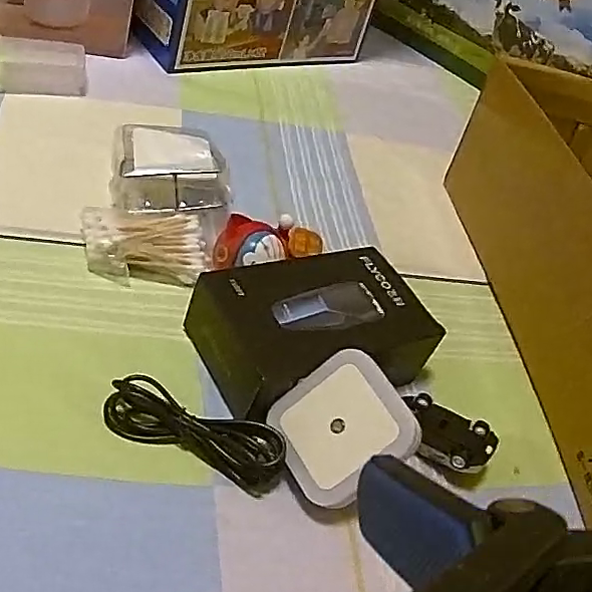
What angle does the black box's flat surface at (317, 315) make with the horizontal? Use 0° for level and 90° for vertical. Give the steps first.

Normal (right, down, forward): [0.30, -0.69, -0.66]
Up: [0.30, -0.68, -0.67]
Result: 0°

